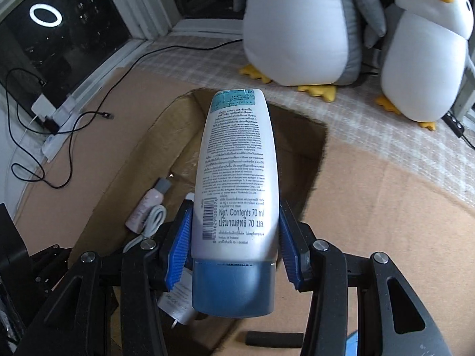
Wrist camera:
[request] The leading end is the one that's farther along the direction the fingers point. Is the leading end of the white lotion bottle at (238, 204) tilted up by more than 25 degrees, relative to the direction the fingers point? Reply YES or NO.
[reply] YES
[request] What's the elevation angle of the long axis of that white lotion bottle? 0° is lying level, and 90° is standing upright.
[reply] 5 degrees.
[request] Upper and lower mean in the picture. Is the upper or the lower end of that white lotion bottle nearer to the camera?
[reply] Lower.
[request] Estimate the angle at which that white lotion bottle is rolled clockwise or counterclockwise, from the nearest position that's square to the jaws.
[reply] 2 degrees clockwise.
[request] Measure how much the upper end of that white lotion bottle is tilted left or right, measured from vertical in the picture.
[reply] 2 degrees right.
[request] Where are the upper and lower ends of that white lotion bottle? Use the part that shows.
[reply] (240, 88) and (234, 317)
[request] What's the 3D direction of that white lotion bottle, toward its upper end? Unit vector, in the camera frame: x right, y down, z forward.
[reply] x=0.02, y=-0.95, z=0.32
